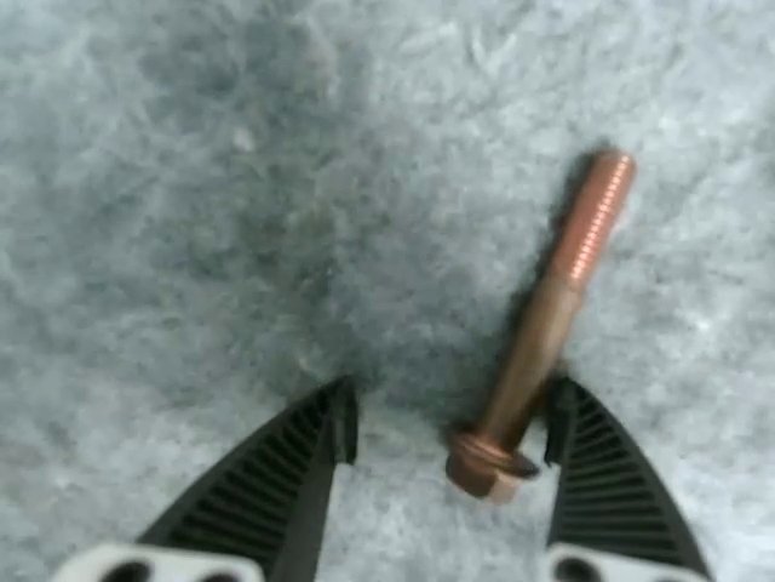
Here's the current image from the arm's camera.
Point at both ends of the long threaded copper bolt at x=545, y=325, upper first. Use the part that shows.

x=622, y=152 and x=472, y=494

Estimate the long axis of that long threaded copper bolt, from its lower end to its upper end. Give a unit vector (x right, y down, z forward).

[0.39, -0.92, -0.05]

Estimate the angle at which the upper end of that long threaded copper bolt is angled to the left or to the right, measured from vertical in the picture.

24° to the right

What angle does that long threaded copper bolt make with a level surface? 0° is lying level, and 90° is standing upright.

1°

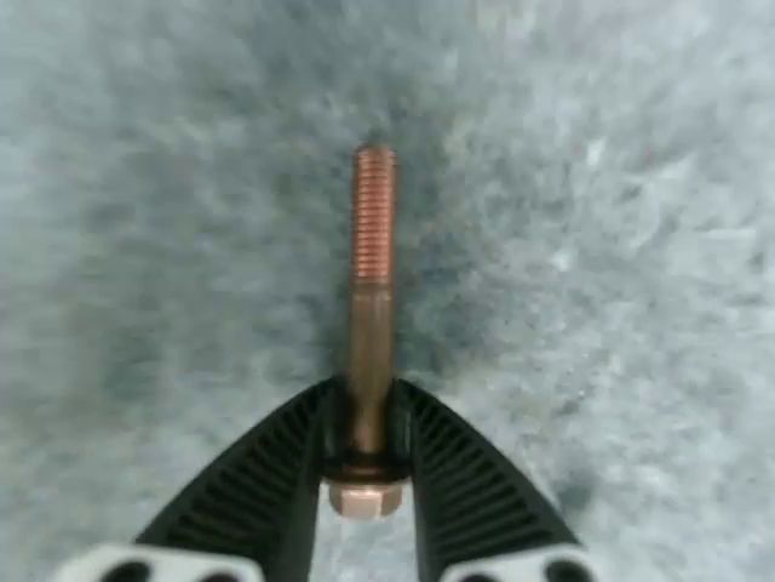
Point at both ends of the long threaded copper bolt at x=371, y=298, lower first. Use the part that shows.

x=366, y=452 and x=376, y=146

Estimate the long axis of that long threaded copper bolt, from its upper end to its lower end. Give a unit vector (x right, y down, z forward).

[-0.03, 0.98, -0.21]

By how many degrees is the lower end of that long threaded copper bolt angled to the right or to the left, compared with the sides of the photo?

2° to the left

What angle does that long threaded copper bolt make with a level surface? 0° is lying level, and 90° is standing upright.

11°

